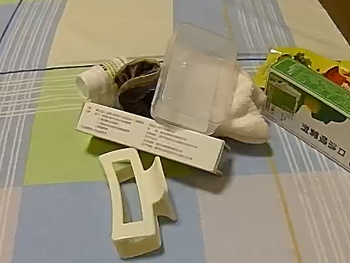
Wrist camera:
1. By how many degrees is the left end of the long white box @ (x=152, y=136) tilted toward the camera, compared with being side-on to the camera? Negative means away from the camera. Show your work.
Ends: left (x=80, y=113); right (x=224, y=161)
Axis, right to left (right, down, forward): x=-0.91, y=-0.30, z=0.29
Result: -20
